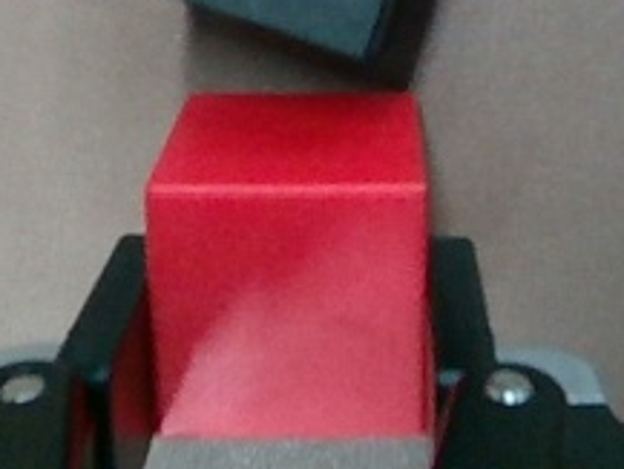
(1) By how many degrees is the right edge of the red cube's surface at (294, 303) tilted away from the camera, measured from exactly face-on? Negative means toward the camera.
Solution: -4
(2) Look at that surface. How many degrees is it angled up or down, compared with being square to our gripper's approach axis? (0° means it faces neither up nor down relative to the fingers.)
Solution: Down by 2°
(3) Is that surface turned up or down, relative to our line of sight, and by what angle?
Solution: Down by 26°
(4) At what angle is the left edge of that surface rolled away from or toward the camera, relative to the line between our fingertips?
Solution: 0°
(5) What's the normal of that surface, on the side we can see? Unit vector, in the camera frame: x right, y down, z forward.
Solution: (-0.05, 0.38, -0.92)
